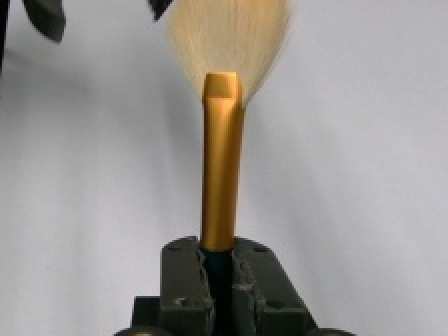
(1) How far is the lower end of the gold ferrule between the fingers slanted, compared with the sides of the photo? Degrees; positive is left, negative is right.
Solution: 0
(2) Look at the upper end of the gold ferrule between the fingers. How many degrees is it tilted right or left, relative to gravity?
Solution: 2° left.
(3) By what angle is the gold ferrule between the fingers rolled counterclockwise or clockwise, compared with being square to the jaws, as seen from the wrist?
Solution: 3° counterclockwise.
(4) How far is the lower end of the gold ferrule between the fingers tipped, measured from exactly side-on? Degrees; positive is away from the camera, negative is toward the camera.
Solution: 14
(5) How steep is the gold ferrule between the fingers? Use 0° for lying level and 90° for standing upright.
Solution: 58°.
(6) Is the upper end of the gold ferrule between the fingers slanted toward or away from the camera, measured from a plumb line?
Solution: Away.
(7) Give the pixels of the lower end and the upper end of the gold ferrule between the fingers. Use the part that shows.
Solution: (222, 251) and (223, 72)
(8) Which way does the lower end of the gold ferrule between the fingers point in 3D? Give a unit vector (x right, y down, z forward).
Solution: x=0.00, y=0.97, z=0.24
